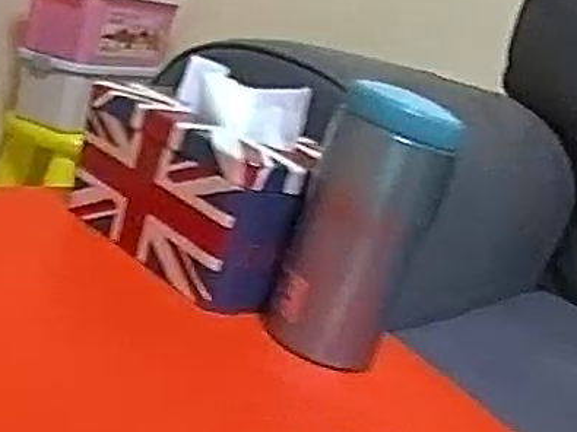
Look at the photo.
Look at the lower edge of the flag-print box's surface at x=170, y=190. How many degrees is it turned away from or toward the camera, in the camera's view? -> Toward by 1°.
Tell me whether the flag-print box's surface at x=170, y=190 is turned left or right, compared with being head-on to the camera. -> Left.
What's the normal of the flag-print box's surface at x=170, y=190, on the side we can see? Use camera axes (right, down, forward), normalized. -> [-0.71, -0.03, -0.70]
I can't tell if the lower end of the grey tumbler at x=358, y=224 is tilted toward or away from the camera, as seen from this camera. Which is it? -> Away.
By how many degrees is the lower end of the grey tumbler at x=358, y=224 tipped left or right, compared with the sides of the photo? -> Left by 21°.
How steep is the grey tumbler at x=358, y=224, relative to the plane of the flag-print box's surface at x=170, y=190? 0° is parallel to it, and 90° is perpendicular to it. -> 1°.
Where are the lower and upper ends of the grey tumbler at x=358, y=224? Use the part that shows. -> x=305, y=358 and x=409, y=92
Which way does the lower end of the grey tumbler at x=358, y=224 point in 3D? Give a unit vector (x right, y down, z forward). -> [-0.32, 0.91, 0.28]
